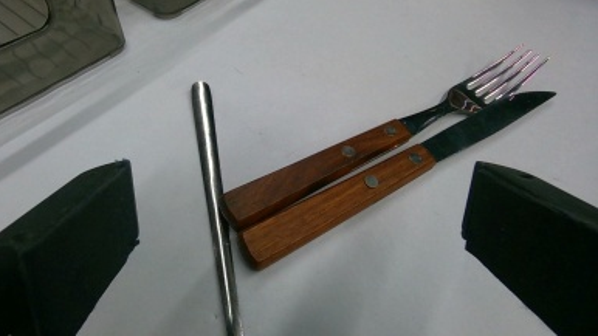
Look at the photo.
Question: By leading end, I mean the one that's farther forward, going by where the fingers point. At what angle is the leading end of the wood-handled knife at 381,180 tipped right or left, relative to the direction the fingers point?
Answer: 60 degrees right

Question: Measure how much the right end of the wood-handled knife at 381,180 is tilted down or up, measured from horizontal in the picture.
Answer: 29 degrees up

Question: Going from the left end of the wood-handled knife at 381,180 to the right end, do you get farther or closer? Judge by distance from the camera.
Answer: Farther

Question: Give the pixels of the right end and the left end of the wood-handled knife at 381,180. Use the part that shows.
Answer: 548,87 and 245,255

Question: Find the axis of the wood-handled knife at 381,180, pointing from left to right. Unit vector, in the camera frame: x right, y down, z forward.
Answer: x=0.81, y=-0.38, z=0.45

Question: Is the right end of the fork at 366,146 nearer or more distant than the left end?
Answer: More distant

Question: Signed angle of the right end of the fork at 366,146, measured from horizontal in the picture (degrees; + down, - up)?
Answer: -27

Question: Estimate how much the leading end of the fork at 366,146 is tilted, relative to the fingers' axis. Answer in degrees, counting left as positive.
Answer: -59

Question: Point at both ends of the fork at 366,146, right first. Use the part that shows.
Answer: 546,56 and 225,216

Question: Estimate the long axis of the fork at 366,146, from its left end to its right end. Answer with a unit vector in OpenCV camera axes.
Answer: x=0.80, y=-0.38, z=0.47

